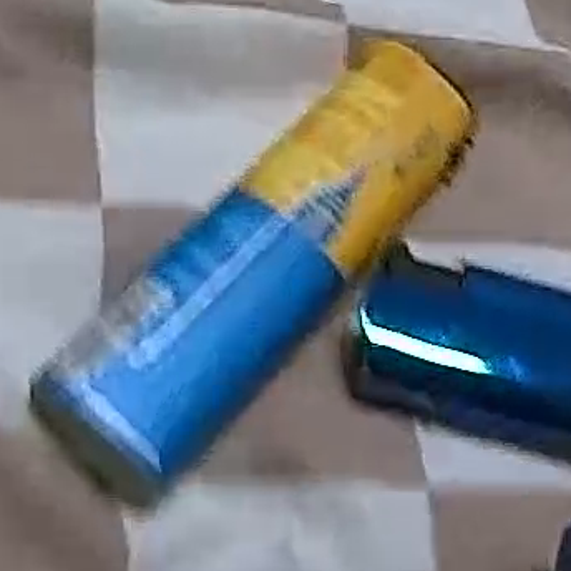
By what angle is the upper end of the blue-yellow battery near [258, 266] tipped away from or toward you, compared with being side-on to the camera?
Away by 34 degrees
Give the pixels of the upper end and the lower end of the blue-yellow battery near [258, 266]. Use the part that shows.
[437, 71] and [75, 458]
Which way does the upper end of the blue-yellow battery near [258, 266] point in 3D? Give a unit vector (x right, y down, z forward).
[0.57, -0.63, 0.53]
